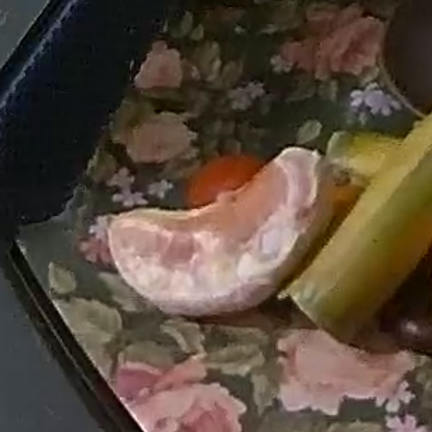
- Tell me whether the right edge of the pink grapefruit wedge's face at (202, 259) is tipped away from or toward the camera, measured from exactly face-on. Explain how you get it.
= Normal (right, down, forward): [-0.55, -0.14, -0.82]
Result: Toward.
